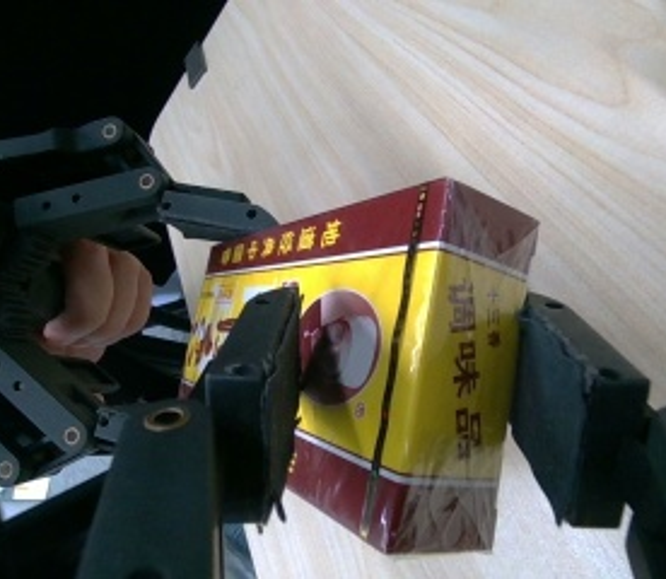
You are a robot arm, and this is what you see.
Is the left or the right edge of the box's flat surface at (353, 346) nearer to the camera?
Right

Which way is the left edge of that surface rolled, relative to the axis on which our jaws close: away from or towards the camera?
Away

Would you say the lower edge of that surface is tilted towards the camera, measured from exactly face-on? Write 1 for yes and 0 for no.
1

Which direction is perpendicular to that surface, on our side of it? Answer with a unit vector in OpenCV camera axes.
[-0.80, -0.23, -0.56]

